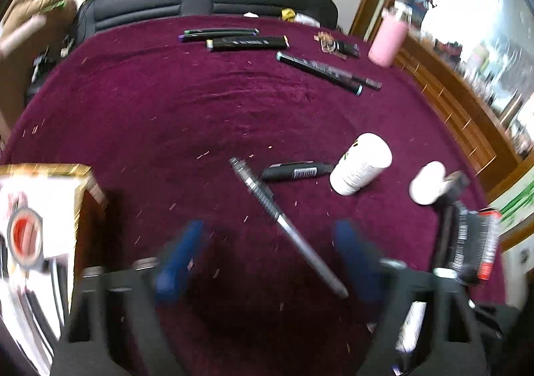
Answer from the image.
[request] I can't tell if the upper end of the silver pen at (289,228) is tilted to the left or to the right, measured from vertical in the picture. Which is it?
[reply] To the left.
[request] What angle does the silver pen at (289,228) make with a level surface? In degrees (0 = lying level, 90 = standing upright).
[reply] 2°.
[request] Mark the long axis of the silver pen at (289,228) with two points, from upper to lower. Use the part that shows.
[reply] (234,156) and (346,298)
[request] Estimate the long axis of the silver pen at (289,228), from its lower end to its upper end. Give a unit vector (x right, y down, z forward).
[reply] [-0.60, -0.77, 0.23]
